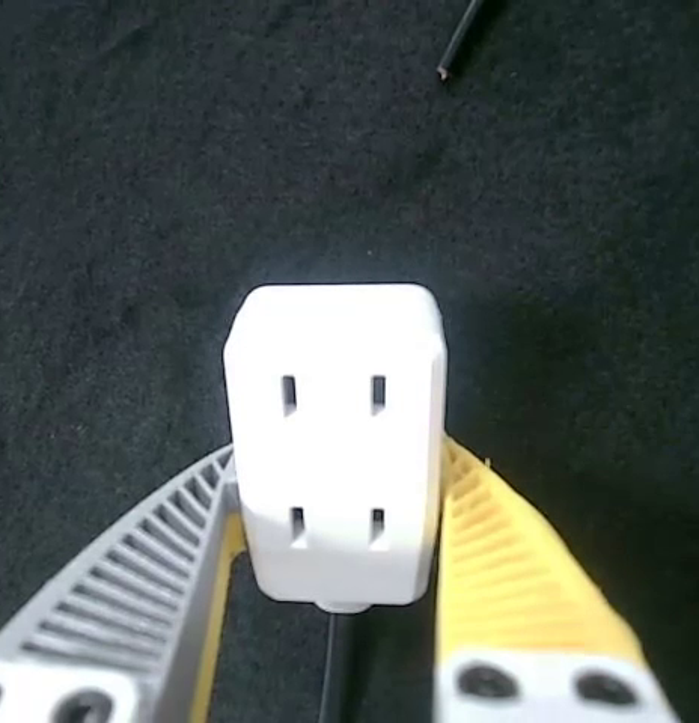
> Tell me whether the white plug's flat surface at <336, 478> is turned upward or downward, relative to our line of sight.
downward
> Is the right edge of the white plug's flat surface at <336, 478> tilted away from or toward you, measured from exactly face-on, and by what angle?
6 degrees toward me
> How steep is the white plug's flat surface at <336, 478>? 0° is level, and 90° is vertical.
26 degrees
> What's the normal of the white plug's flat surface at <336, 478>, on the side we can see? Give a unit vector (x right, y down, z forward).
[-0.07, 0.44, -0.89]
